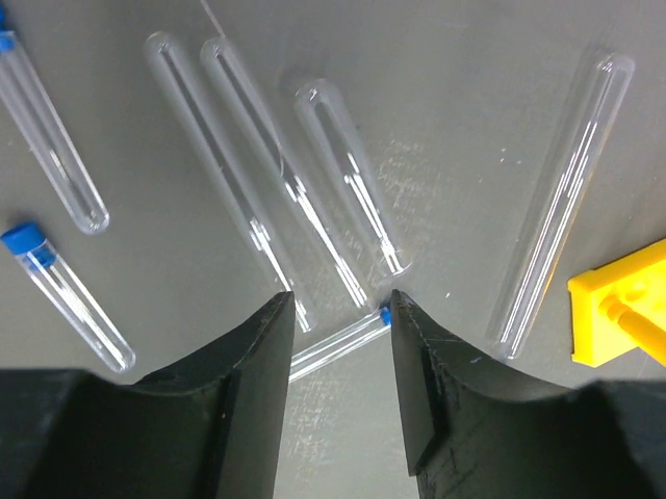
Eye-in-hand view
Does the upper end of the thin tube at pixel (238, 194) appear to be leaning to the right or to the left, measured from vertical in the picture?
Left
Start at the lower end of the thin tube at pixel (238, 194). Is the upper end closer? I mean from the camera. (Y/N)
Y
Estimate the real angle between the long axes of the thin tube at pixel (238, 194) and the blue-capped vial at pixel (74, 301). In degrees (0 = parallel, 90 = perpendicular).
7°
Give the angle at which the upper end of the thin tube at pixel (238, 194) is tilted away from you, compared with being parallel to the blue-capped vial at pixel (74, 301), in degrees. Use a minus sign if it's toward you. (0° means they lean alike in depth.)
5
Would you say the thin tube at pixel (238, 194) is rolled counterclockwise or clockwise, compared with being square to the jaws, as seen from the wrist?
CCW
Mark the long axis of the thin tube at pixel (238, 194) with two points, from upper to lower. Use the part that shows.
(151, 35) and (312, 328)
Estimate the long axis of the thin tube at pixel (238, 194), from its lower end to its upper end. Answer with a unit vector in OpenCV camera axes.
[-0.36, -0.79, -0.50]
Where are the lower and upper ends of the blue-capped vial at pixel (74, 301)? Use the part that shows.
(129, 368) and (13, 227)
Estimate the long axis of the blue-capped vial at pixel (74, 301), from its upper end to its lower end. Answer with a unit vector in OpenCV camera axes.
[0.25, 0.80, 0.55]
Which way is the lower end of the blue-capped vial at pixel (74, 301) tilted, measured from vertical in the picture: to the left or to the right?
Right
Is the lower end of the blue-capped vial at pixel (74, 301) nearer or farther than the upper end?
Farther
